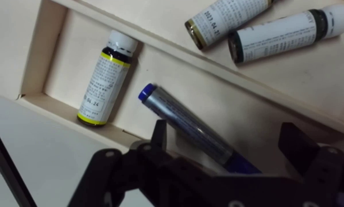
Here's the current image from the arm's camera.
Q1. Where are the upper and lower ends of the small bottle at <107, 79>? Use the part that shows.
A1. <125, 34> and <88, 125>

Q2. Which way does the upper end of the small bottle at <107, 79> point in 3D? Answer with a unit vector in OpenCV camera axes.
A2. (0.41, -0.90, -0.16)

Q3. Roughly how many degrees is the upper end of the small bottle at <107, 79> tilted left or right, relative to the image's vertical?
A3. Right by 22 degrees

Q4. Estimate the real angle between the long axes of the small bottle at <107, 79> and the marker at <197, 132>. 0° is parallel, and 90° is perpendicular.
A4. 75 degrees

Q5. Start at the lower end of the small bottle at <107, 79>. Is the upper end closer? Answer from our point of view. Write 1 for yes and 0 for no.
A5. 1

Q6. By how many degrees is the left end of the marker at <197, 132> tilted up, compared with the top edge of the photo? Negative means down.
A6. 39

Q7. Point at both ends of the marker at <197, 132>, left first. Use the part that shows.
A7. <143, 88> and <255, 180>

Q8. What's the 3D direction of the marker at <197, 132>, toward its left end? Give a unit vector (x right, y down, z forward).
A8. (-0.77, -0.64, 0.01)

